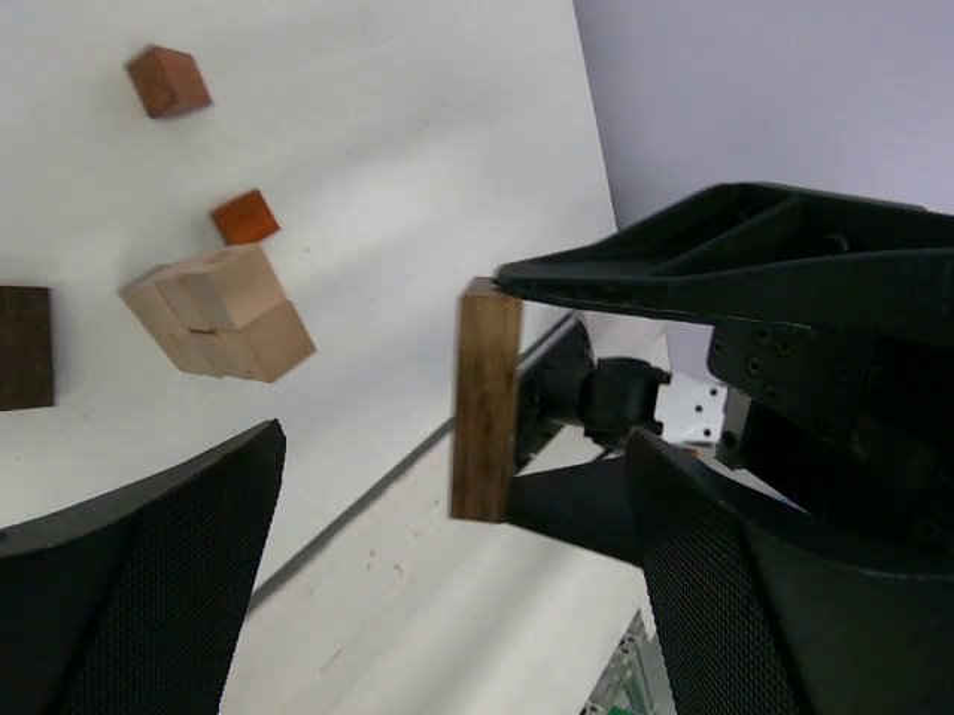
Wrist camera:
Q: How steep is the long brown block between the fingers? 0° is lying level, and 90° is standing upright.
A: 9 degrees
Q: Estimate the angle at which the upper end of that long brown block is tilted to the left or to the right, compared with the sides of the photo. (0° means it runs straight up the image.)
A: Right by 3 degrees
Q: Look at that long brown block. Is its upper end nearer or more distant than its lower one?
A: Nearer
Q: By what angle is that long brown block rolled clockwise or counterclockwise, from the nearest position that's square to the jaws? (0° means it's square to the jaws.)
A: CW by 2 degrees
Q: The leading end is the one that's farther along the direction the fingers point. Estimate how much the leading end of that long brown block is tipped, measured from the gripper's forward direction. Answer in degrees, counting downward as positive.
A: -57
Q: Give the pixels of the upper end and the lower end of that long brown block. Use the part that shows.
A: (493, 279) and (480, 520)
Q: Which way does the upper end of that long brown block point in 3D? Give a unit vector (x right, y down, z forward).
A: x=0.04, y=-0.96, z=-0.29
